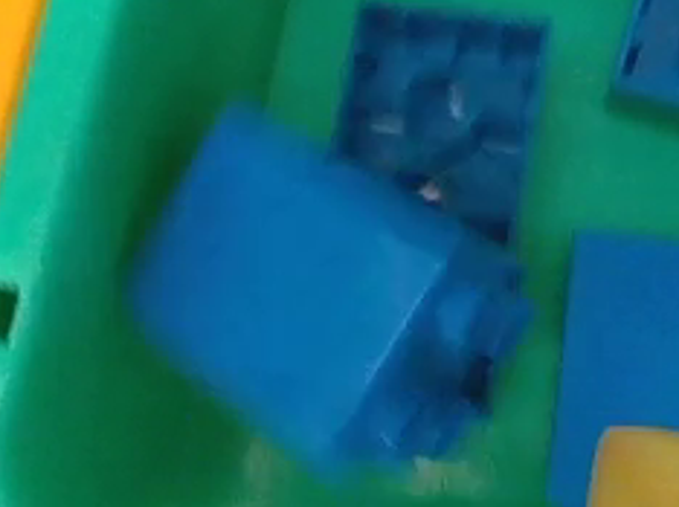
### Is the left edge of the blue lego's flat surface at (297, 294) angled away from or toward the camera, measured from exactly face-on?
Away

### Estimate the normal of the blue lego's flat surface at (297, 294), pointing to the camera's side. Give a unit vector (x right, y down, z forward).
[-0.18, -0.12, -0.98]

